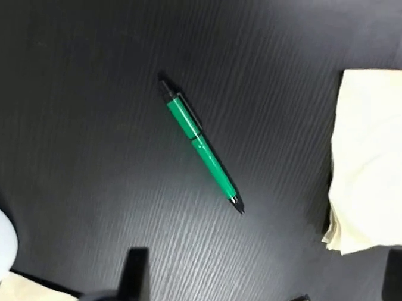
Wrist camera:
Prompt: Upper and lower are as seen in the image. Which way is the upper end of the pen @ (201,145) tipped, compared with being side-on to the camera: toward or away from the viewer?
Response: toward

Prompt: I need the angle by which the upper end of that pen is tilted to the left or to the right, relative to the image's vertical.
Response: 31 degrees left

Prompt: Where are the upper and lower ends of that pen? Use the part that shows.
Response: (159,74) and (242,213)

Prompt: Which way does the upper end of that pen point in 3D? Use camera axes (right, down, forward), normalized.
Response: [-0.49, -0.81, -0.30]

